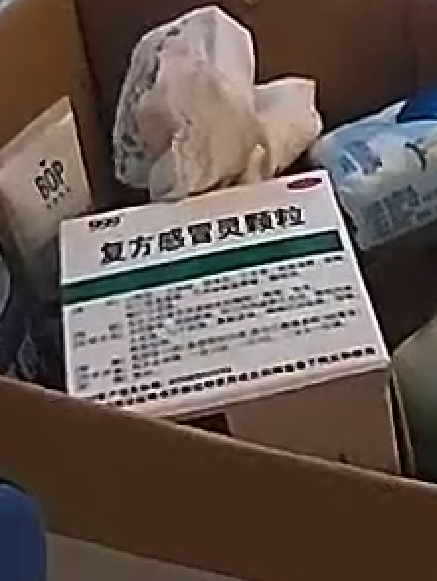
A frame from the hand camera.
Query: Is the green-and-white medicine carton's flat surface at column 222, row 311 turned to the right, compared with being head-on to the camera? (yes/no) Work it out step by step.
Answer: Normal (right, down, forward): [-0.16, -0.73, -0.67]
Result: No
